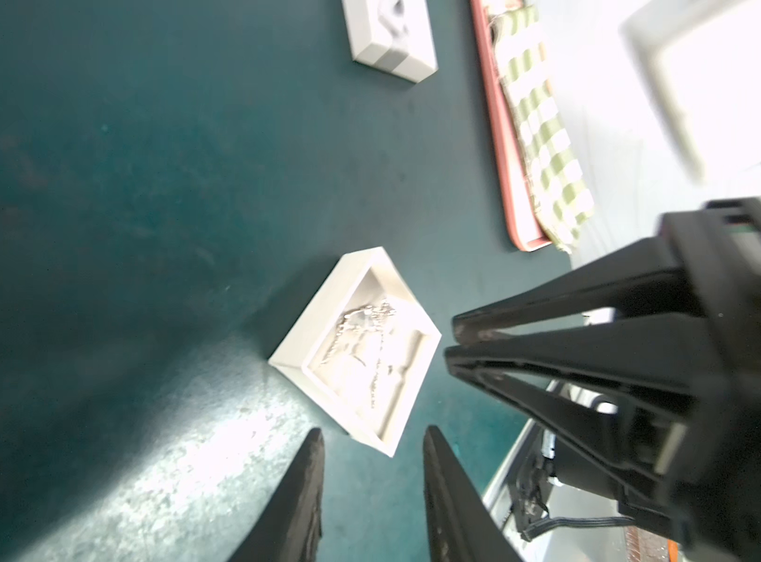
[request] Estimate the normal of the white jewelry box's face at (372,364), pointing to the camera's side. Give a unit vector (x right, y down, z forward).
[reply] (0.58, -0.12, -0.80)
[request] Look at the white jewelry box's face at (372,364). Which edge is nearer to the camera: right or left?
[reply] left
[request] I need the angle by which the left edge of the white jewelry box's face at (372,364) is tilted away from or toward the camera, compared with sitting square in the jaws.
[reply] 35° toward
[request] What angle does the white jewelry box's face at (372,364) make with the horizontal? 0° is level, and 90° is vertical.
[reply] 10°
